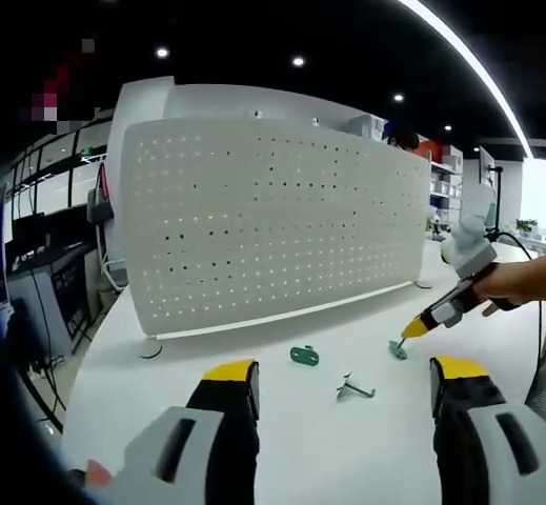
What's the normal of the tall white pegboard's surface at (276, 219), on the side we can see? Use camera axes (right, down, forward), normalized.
x=0.29, y=0.22, z=-0.93
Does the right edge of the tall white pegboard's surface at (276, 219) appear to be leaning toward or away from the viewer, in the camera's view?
away
